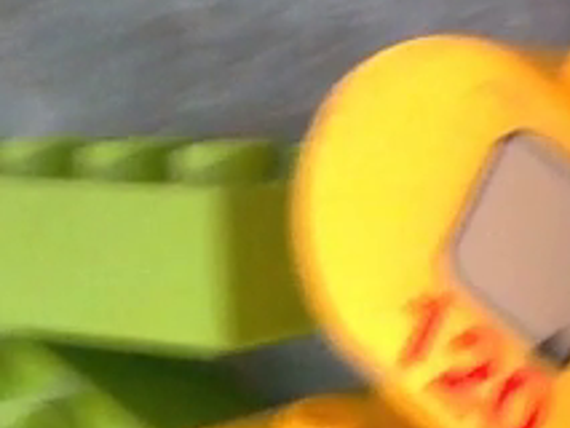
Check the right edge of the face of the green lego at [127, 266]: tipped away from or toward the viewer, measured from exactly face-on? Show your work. Normal (right, down, forward): [-0.75, 0.04, -0.66]
Result: Toward the viewer.
